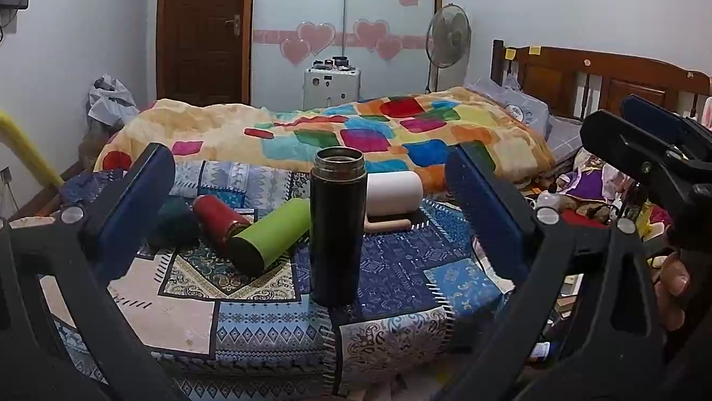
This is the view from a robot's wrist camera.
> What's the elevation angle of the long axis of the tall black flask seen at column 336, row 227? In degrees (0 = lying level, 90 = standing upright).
87 degrees
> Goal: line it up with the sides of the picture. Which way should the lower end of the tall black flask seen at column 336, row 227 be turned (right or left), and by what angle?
turn it 4 degrees right
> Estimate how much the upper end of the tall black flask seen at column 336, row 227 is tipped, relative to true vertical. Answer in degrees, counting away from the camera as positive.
3
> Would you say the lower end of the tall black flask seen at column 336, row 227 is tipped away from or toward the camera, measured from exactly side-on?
away from the camera
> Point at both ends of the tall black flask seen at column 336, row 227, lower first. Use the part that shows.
column 329, row 306 and column 342, row 146
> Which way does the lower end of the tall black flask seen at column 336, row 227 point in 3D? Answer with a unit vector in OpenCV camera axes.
x=-0.06, y=0.90, z=0.43
